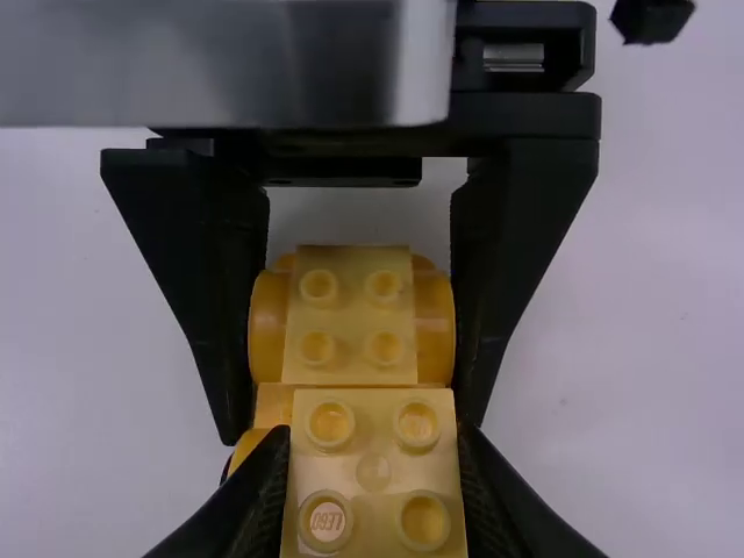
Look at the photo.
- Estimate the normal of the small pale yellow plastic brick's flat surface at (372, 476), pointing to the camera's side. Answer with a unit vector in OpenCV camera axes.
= (0.04, -0.52, -0.85)
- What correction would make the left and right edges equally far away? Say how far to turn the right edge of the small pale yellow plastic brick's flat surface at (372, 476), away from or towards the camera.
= Turn it towards the camera by 3°
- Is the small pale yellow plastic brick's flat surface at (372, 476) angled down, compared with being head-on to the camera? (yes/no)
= No
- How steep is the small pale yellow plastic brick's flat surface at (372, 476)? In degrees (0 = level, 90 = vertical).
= 2°
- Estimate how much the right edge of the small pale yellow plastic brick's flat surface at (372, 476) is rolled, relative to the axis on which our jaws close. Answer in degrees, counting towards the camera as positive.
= -3
